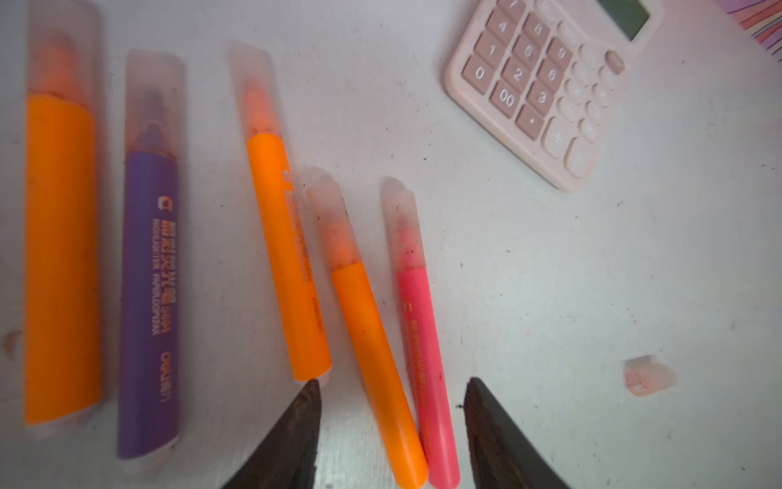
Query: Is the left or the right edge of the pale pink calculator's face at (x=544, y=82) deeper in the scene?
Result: right
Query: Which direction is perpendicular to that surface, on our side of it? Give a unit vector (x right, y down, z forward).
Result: (0.30, 0.00, -0.95)
